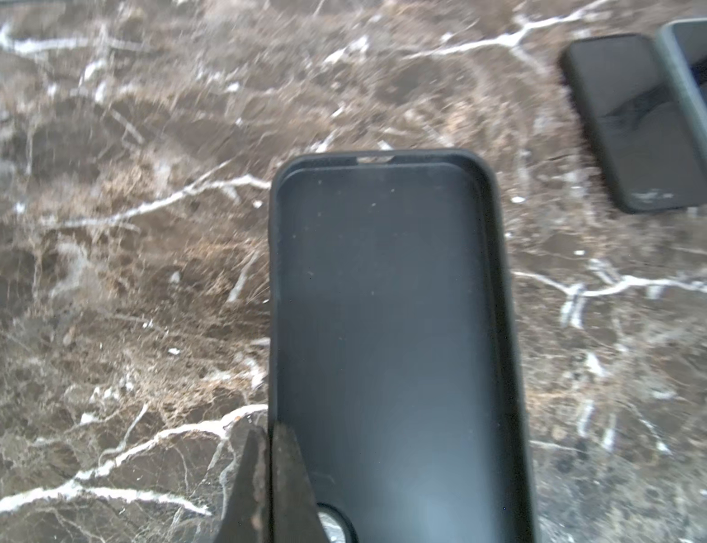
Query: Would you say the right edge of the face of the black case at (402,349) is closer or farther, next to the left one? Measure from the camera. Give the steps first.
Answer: Normal (right, down, forward): x=0.21, y=-0.10, z=-0.97
Result: Farther
